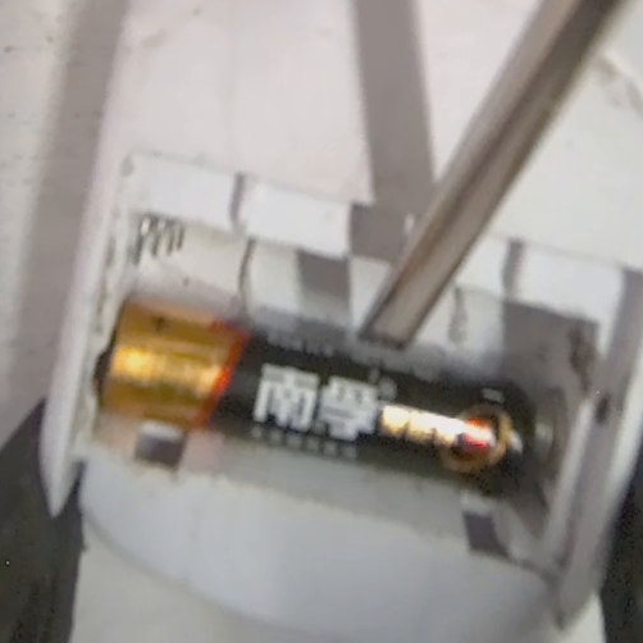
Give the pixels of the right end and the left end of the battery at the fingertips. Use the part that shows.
x=536, y=454 and x=103, y=346
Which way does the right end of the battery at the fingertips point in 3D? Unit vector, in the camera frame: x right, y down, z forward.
x=0.96, y=0.21, z=0.18
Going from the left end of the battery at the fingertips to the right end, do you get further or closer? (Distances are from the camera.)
further
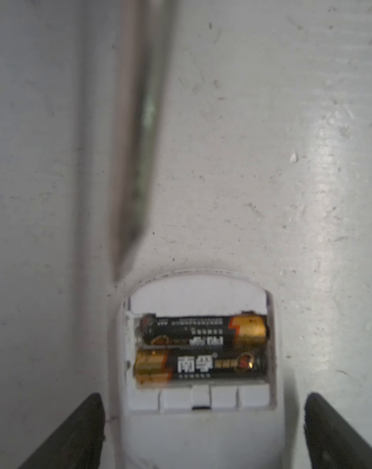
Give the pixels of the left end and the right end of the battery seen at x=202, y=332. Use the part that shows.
x=137, y=334 and x=268, y=330
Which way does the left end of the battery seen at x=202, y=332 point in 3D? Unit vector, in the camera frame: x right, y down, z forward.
x=-1.00, y=0.04, z=0.05
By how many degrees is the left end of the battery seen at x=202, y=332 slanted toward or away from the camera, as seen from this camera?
0°
